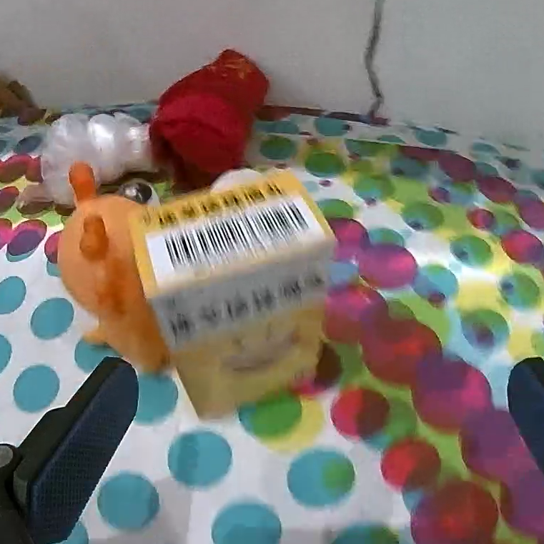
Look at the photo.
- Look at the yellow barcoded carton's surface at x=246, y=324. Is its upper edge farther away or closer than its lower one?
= closer
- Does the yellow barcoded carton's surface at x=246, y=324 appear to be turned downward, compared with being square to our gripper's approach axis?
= yes
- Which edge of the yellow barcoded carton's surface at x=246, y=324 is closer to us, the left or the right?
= the left edge
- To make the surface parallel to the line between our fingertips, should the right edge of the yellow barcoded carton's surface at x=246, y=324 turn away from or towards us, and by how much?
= turn it towards us by 28 degrees
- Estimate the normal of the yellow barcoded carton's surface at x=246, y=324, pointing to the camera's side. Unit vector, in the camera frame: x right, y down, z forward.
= [0.40, 0.70, -0.59]
